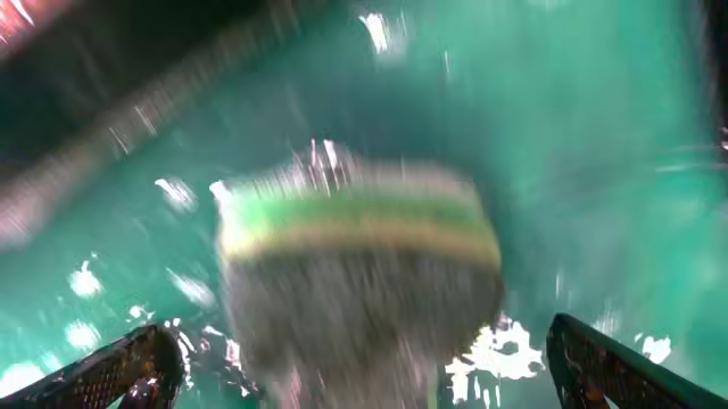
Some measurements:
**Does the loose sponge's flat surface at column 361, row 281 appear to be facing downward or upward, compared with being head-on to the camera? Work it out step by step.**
Normal (right, down, forward): [0.10, 0.34, -0.94]
Result: downward

